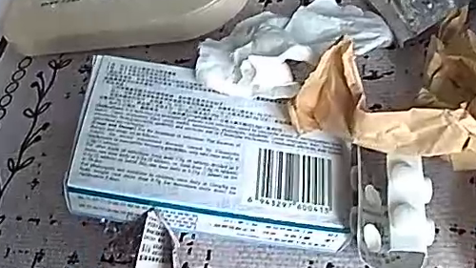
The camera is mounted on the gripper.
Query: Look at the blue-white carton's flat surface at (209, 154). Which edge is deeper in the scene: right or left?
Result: Right.
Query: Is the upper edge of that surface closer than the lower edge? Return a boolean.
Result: False
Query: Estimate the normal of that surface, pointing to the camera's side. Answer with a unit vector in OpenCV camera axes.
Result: (0.16, -0.56, -0.81)
